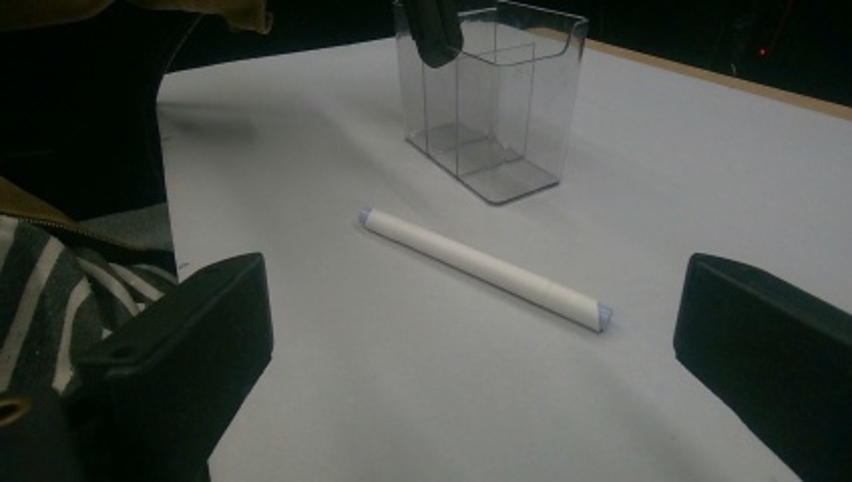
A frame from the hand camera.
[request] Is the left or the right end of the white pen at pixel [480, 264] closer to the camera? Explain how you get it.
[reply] Ends: right [609, 320]; left [360, 213]
Axis, left to right (right, down, forward): [0.80, 0.35, -0.49]
Result: right
